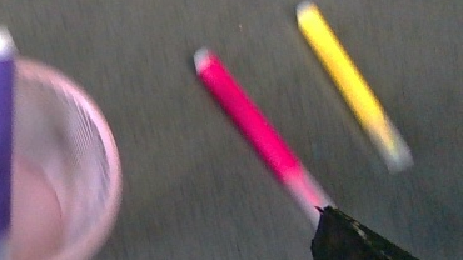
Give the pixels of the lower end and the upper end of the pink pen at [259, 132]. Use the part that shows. [328, 220] and [197, 52]
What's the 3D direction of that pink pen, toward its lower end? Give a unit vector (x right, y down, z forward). [0.59, 0.81, -0.03]
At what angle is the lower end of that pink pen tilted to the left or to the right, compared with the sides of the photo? 38 deg right
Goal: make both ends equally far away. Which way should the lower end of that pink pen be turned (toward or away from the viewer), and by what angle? 0 deg
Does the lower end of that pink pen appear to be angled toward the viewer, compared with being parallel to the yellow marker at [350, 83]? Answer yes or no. no
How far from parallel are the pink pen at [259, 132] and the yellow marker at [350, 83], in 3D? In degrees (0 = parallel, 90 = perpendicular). 14 deg
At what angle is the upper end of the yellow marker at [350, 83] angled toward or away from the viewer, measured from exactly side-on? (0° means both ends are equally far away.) 11 deg away
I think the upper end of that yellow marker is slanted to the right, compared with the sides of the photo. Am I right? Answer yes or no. no
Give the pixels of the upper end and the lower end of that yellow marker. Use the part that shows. [300, 4] and [405, 168]
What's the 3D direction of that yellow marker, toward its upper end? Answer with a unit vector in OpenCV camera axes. [-0.44, -0.88, 0.20]
